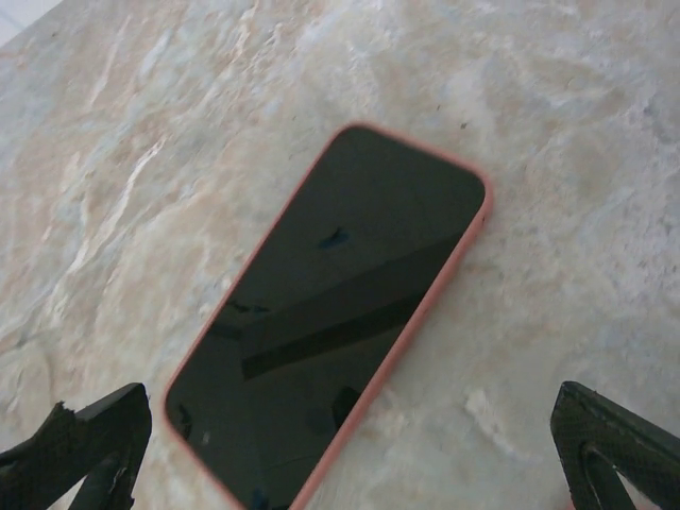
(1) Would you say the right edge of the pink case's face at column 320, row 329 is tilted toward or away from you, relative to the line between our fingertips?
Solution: Toward.
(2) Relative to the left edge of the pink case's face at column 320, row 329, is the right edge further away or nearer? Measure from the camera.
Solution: Nearer.
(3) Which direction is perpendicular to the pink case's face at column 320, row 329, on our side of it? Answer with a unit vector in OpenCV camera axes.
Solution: x=-0.36, y=-0.28, z=-0.89
